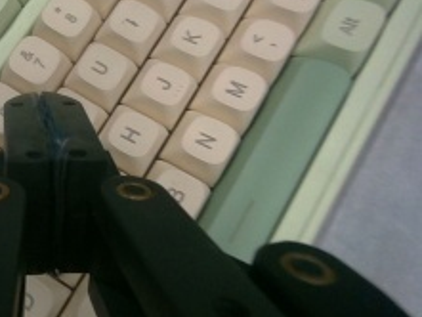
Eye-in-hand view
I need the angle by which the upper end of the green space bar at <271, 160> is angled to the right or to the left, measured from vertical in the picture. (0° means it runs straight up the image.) To the right by 29 degrees
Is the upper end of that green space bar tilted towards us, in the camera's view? Nope
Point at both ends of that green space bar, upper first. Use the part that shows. <326, 62> and <222, 249>
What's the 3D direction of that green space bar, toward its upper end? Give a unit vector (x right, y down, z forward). [0.44, -0.81, 0.38]
